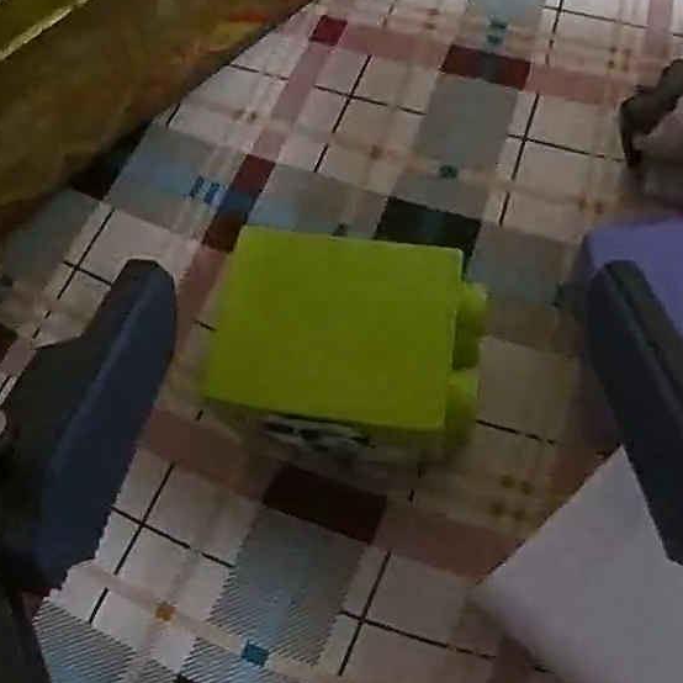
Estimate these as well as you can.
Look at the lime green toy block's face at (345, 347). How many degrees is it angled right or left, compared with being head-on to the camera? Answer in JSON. {"direction": "left", "degrees": 4}
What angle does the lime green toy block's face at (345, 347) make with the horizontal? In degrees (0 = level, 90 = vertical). 6 degrees
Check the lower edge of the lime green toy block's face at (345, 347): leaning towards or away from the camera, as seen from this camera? towards
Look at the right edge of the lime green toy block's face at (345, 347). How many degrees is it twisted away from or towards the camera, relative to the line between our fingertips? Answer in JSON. {"direction": "towards", "degrees": 2}
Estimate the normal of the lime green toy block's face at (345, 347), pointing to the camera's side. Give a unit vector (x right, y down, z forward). (-0.08, -0.22, -0.97)
